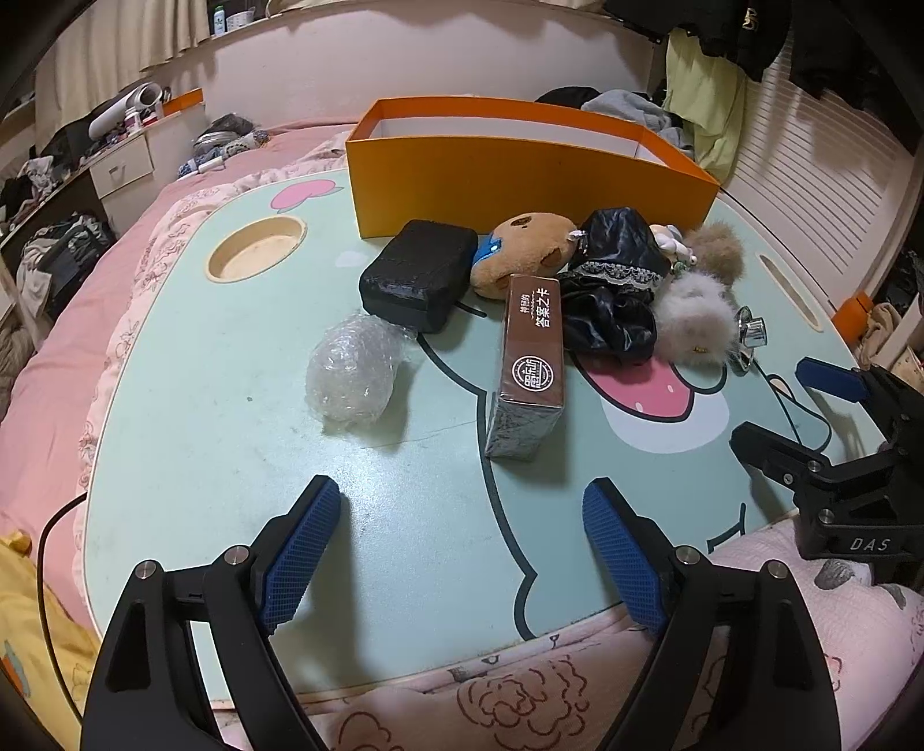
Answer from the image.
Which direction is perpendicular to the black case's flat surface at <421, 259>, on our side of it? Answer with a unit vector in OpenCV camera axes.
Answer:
x=0.06, y=-0.56, z=-0.83
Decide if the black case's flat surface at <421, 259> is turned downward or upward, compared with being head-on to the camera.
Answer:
Up
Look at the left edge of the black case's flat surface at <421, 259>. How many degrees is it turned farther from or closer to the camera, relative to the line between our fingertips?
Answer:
2° closer
